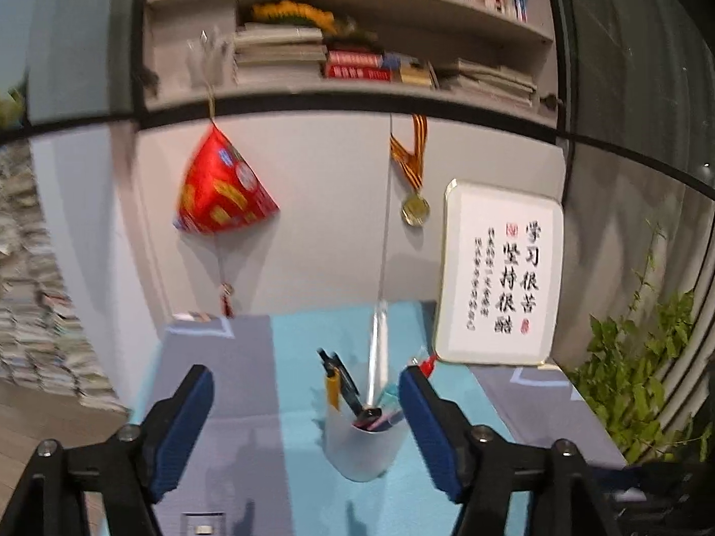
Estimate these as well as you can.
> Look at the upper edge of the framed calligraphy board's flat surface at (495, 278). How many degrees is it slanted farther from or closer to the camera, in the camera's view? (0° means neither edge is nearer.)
closer by 3°
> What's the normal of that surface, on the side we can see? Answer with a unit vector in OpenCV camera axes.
(-0.05, 0.02, -1.00)
